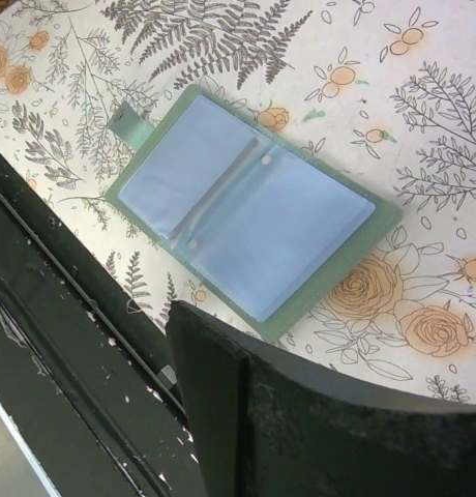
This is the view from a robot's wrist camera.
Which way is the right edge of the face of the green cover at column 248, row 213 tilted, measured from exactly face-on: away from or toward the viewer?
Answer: toward
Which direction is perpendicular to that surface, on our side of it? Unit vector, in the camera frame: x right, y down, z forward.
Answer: x=-0.18, y=-0.10, z=-0.98
